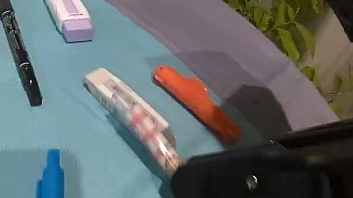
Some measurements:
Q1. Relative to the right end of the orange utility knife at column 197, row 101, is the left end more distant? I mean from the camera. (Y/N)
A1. Y

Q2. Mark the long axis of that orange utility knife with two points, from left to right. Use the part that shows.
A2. column 157, row 66 and column 236, row 139

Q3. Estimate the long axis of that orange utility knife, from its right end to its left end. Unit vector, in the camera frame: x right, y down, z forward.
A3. x=-0.73, y=-0.64, z=0.24

